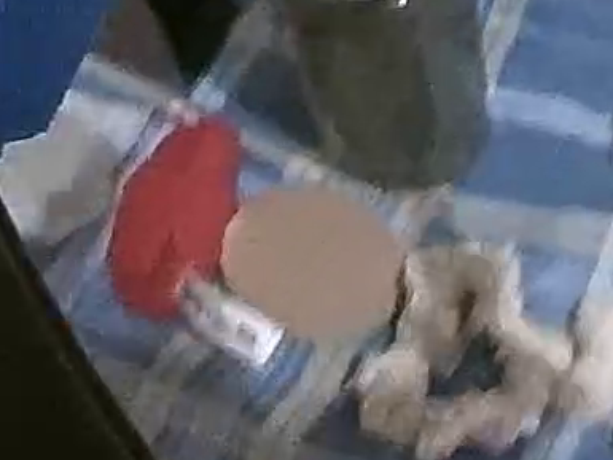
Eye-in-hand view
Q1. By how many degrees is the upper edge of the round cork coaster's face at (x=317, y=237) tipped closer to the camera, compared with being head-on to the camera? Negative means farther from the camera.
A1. -15

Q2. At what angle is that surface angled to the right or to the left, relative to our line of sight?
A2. 8 deg right

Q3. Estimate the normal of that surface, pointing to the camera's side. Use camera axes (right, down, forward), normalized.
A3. (0.12, -0.27, -0.96)

